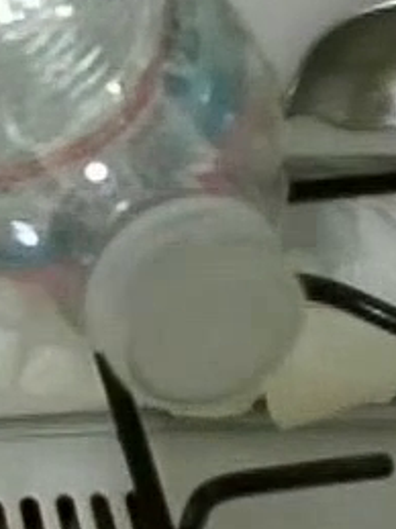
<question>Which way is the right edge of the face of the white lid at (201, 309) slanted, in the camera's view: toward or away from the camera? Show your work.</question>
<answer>Normal (right, down, forward): (0.27, 0.48, -0.83)
Result: Away.</answer>
